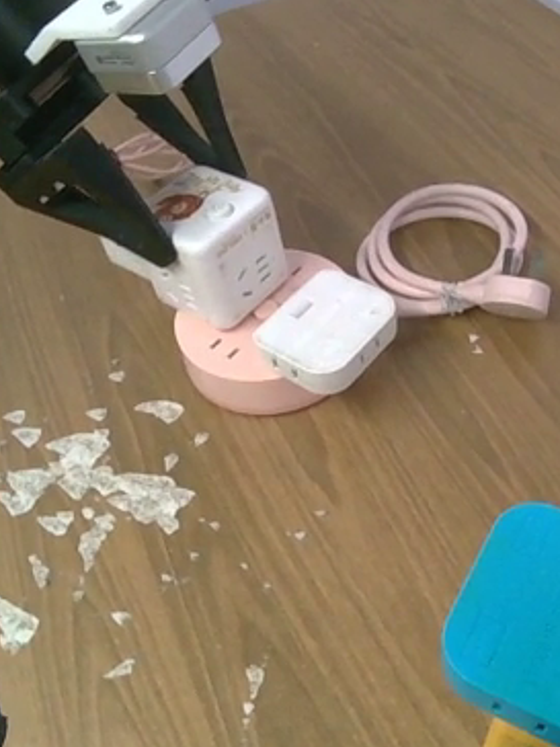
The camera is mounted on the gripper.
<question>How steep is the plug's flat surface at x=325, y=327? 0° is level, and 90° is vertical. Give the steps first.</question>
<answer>Normal (right, down, forward): [-0.17, -0.64, -0.75]
Up: [-0.16, -0.65, -0.74]
Result: 1 deg</answer>
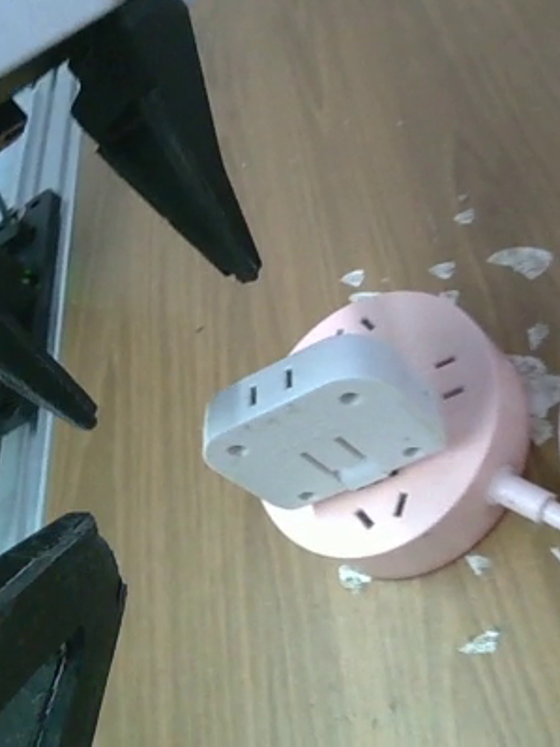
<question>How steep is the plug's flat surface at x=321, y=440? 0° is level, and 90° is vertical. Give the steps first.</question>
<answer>Normal (right, down, forward): [0.05, 0.78, -0.63]
Up: [-0.59, -0.42, -0.69]
Result: 86 deg</answer>
